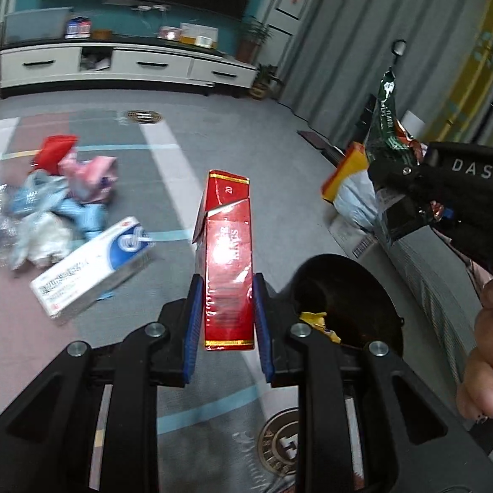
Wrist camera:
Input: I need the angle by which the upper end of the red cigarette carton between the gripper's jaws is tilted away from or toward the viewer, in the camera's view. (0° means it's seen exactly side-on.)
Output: away by 16°
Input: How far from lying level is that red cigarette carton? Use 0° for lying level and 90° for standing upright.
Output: 21°
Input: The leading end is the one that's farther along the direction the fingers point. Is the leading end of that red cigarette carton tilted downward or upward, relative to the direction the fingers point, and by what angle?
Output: up by 51°
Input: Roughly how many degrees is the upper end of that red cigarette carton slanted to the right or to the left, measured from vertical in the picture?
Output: left by 2°
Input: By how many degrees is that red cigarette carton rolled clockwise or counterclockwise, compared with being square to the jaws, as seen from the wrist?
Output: CCW by 2°
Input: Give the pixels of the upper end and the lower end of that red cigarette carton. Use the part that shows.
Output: column 223, row 170 and column 228, row 351
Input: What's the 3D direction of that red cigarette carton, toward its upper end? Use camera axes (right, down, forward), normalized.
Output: x=-0.05, y=-0.95, z=0.30
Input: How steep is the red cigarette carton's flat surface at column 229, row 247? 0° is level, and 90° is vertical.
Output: 21°
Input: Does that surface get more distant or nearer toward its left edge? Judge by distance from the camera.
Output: nearer
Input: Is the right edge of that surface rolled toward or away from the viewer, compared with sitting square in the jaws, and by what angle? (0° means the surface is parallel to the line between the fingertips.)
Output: away by 12°
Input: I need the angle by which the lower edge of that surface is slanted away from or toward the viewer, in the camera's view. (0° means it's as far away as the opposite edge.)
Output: toward by 18°
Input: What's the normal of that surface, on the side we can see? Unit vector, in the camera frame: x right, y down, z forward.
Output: x=0.30, y=-0.31, z=-0.90
